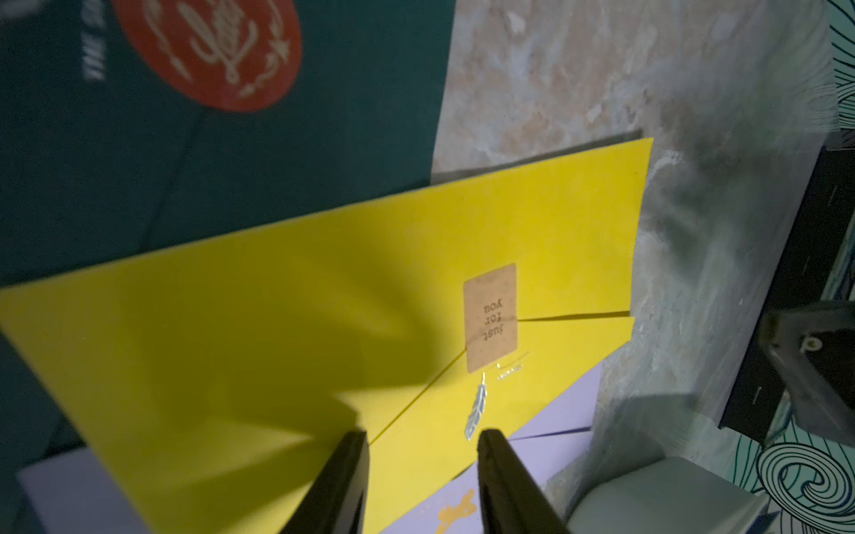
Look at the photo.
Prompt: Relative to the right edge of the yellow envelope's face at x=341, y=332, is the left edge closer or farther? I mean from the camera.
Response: closer

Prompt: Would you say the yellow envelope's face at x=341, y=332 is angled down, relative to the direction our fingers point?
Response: nope

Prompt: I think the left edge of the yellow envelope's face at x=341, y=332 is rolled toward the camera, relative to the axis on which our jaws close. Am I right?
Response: yep

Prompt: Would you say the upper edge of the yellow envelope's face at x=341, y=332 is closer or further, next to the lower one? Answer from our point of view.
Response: closer

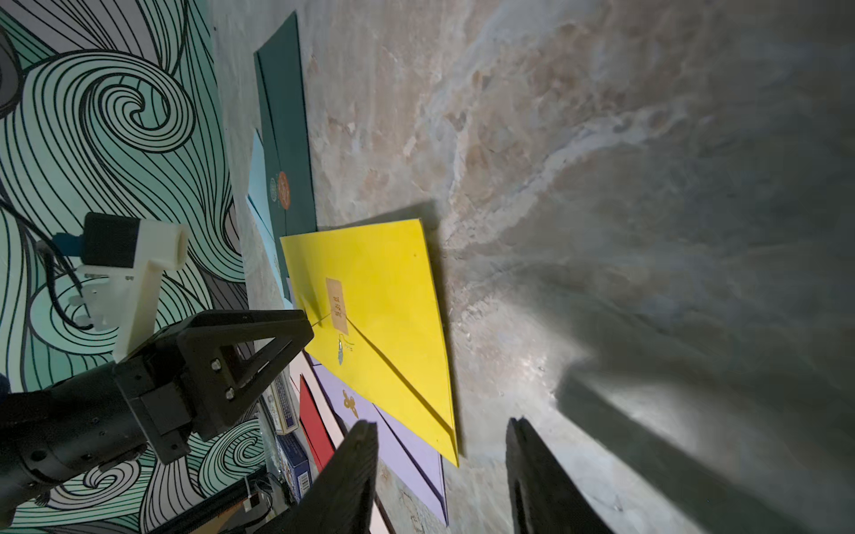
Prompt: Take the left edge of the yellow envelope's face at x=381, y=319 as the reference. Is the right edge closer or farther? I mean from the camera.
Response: closer

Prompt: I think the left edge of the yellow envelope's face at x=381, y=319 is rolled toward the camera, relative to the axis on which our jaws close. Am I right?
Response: nope

